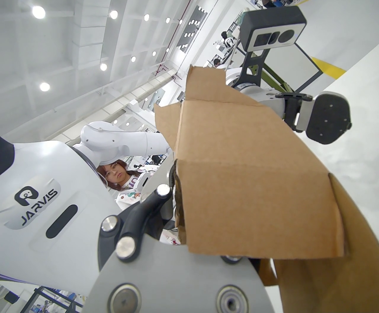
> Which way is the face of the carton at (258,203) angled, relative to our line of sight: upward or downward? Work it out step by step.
Normal (right, down, forward): x=0.05, y=-0.48, z=-0.88
Result: upward
